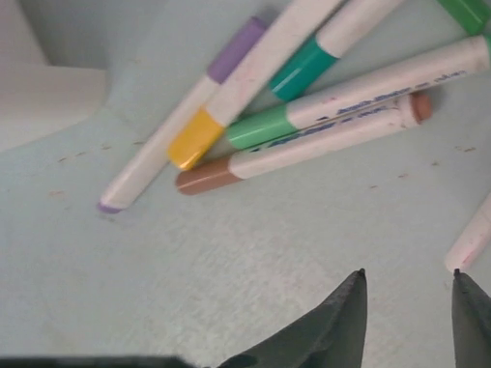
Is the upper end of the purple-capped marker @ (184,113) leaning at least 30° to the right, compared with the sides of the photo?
yep

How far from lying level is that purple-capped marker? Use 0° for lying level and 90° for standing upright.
2°

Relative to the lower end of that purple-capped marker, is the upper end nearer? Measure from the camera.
yep

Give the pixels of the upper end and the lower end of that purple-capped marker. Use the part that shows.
(259,19) and (106,213)

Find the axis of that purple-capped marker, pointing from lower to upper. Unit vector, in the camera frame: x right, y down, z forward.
[0.56, -0.64, -0.52]

